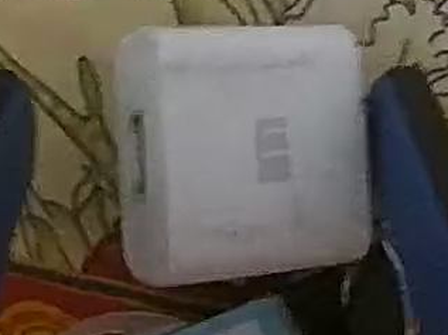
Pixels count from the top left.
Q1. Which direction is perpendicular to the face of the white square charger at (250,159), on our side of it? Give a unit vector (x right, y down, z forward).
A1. x=0.04, y=0.06, z=-1.00

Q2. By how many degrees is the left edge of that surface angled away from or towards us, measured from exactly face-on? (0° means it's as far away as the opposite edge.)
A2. 4° towards

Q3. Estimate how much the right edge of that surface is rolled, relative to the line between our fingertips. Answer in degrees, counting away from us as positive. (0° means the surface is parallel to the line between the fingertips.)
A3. 0

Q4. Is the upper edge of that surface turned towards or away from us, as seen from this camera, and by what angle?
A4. 3° towards

